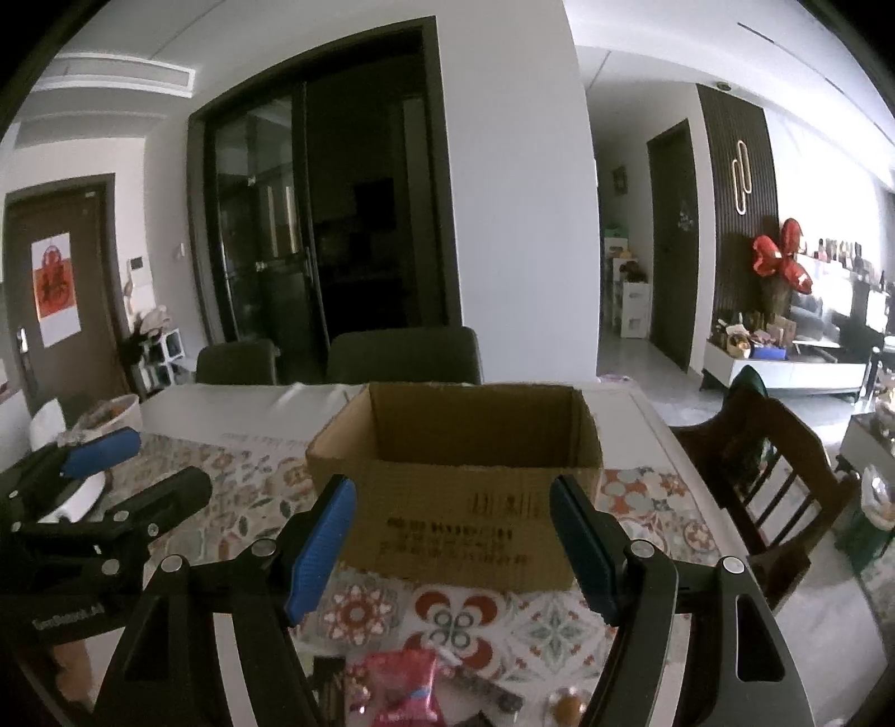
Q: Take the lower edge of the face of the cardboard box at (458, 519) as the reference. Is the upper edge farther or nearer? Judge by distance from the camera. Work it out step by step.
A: Normal (right, down, forward): (-0.21, 0.37, -0.91)
Result: Nearer
